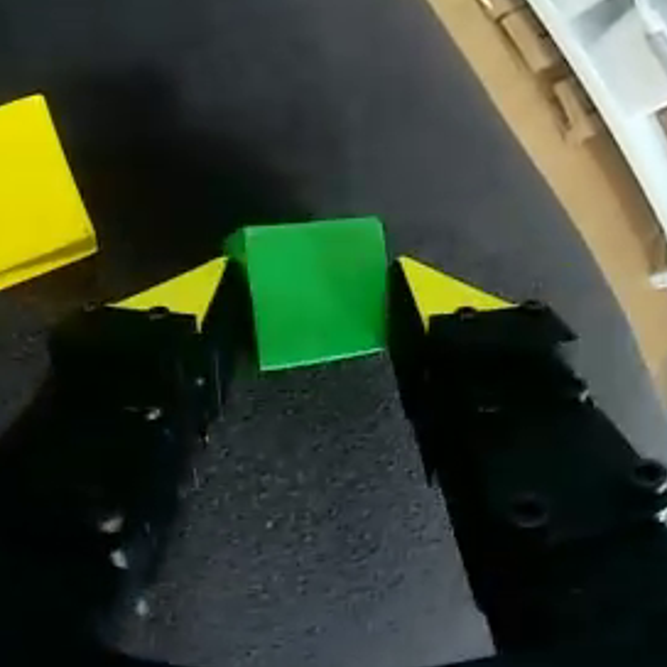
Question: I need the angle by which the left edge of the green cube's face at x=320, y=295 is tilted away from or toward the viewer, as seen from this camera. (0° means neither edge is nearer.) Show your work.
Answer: Normal (right, down, forward): x=0.35, y=0.03, z=-0.94
Result: Toward by 19 deg

